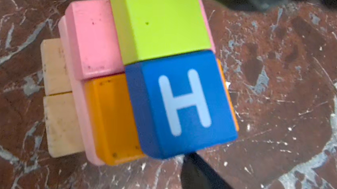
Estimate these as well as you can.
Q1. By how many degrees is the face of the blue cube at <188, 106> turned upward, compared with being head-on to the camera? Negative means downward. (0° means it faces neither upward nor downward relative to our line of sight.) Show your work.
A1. Normal (right, down, forward): (0.49, -0.02, -0.87)
Result: 0

